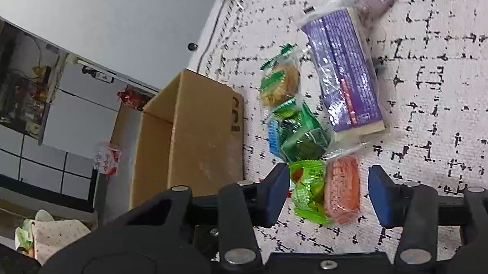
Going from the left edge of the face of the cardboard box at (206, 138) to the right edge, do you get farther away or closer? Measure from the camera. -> farther away
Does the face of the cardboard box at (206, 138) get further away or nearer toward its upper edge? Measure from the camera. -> further away
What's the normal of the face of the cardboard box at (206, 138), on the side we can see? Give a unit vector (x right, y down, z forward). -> [0.57, -0.32, -0.76]
